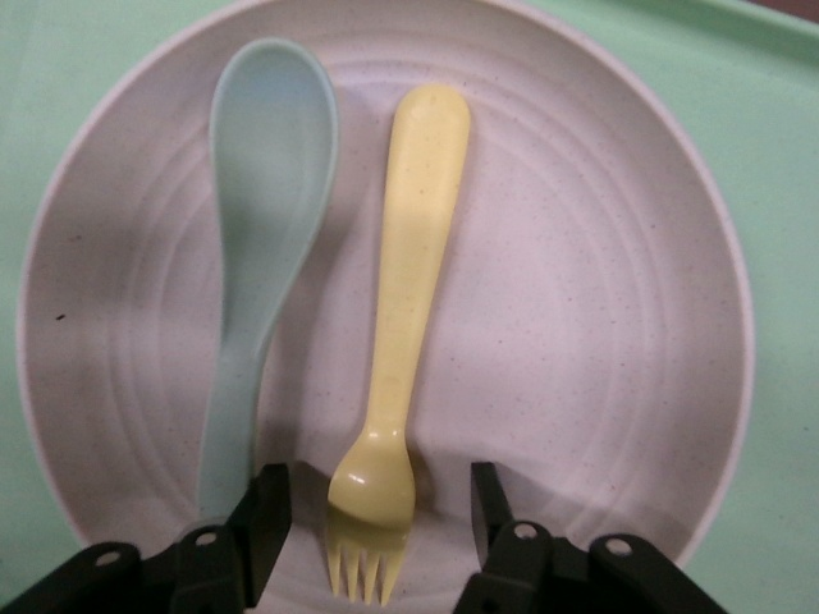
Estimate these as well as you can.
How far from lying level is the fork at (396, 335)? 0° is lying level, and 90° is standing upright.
1°
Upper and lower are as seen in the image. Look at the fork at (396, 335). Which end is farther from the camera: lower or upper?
Lower
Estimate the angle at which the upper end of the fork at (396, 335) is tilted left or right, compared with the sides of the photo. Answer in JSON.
{"direction": "right", "degrees": 9}
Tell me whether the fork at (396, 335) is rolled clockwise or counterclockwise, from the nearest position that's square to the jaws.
Clockwise
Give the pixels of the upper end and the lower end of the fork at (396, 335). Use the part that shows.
(438, 84) and (353, 601)
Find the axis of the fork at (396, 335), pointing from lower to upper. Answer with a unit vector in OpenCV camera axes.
x=0.16, y=-0.98, z=-0.09
